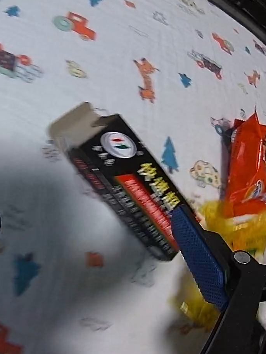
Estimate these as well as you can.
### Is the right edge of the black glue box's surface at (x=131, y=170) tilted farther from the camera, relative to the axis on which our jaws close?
Yes

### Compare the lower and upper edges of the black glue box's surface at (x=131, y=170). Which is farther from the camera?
The upper edge

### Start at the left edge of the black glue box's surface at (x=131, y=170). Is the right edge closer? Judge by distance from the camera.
No

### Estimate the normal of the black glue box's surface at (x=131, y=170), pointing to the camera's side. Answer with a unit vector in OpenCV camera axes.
(0.40, -0.20, -0.89)

